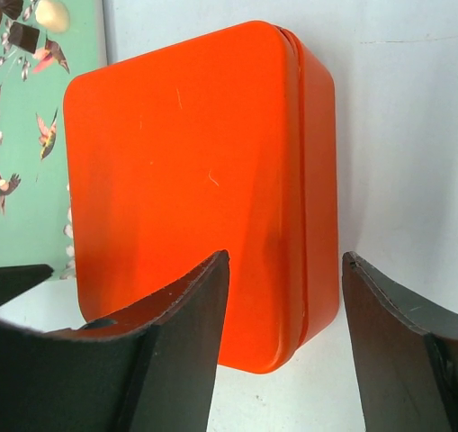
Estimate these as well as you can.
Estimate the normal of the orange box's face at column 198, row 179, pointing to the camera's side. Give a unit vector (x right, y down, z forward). x=-0.61, y=0.01, z=-0.80
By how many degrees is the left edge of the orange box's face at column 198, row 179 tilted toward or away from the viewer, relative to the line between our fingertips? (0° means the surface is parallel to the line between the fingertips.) 27° away
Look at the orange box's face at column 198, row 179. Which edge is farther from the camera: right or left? left
